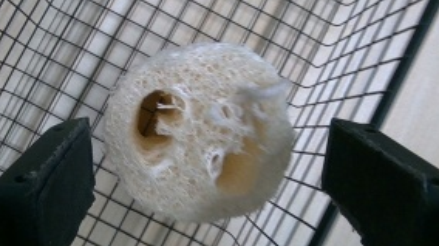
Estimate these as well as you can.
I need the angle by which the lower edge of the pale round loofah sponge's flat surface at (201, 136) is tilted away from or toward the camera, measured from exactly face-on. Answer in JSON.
{"direction": "away", "degrees": 14}
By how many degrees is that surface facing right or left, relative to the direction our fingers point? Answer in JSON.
{"direction": "left", "degrees": 4}
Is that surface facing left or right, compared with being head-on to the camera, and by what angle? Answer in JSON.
{"direction": "none", "degrees": 0}
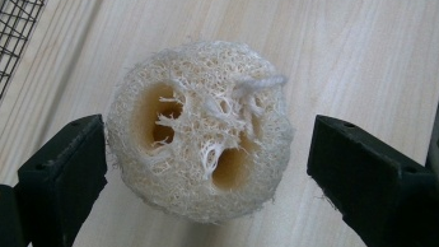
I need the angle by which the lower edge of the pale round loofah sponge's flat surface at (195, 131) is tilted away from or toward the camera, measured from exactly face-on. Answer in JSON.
{"direction": "away", "degrees": 6}
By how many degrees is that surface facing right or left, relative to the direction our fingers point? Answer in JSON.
{"direction": "left", "degrees": 14}
